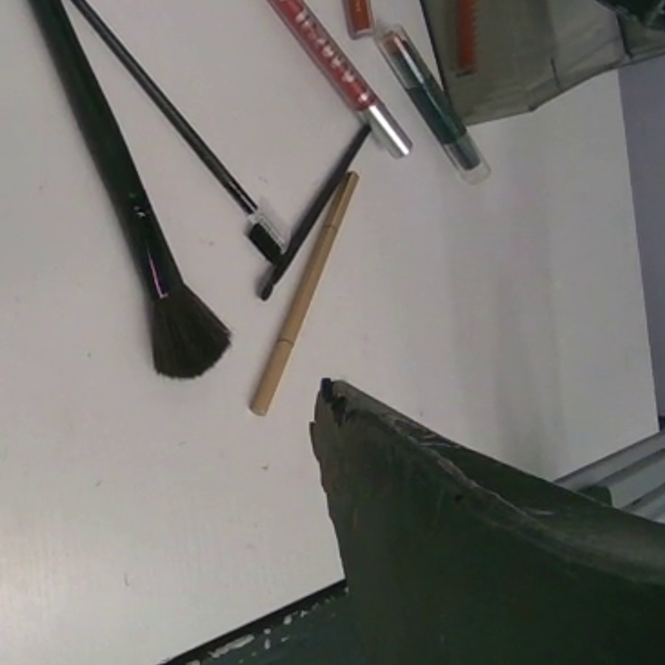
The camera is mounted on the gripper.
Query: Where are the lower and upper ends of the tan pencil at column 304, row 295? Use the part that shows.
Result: column 257, row 414 and column 351, row 172
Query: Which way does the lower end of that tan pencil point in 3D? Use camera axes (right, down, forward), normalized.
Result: x=-0.30, y=0.84, z=-0.46
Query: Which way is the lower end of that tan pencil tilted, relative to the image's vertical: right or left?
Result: left
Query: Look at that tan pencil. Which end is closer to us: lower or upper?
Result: lower
